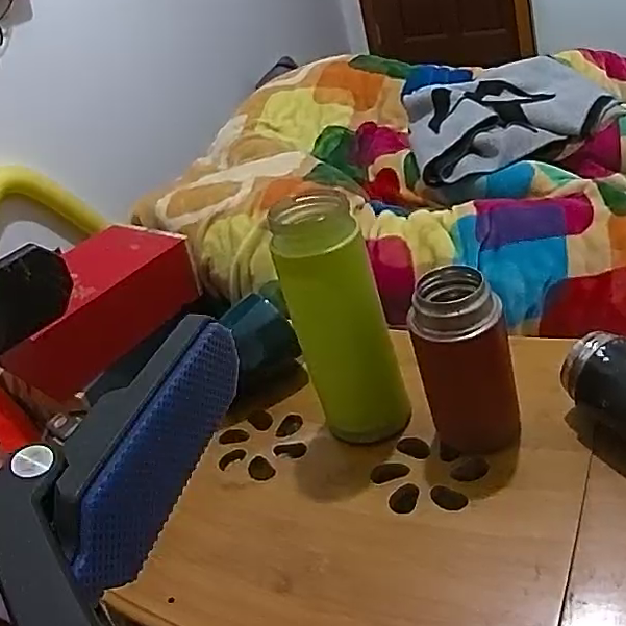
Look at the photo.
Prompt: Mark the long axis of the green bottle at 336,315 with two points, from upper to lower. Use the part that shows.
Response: 304,187 and 374,441

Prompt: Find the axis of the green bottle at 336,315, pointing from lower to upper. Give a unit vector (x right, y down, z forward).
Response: x=-0.23, y=-0.84, z=-0.48

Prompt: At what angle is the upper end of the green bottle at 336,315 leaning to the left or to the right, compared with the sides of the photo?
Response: 15° to the left

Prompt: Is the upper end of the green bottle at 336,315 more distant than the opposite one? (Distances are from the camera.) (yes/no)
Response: no

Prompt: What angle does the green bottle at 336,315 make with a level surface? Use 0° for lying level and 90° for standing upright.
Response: 87°

